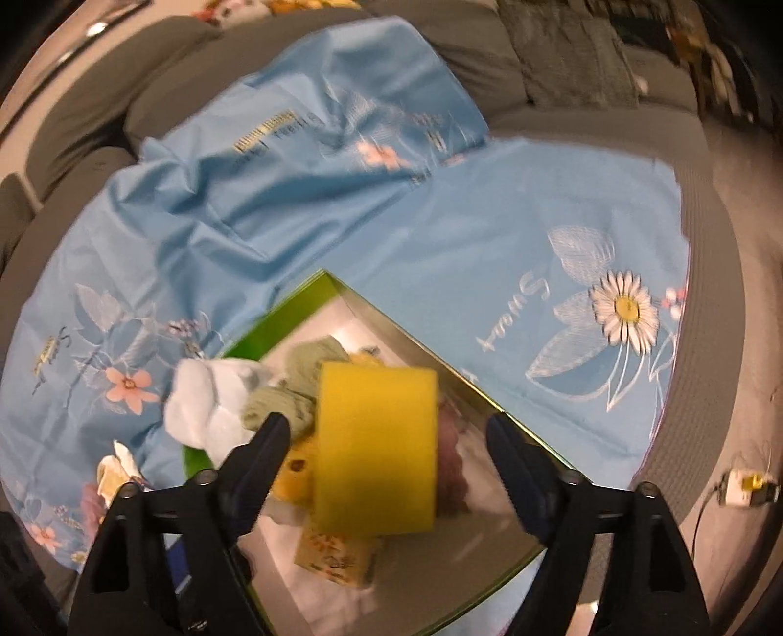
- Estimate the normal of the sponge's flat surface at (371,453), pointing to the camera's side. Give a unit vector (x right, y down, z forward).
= (0.05, -0.33, -0.94)
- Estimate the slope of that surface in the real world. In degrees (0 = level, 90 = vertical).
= 36 degrees
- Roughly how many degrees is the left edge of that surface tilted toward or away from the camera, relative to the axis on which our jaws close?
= 2 degrees toward
